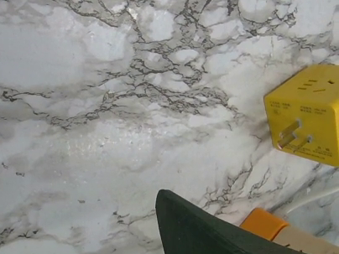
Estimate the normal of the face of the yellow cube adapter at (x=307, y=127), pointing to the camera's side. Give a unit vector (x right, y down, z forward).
[-0.74, 0.51, -0.43]
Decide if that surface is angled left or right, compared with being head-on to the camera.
Left.
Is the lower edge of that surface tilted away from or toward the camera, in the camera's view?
Away from the camera.
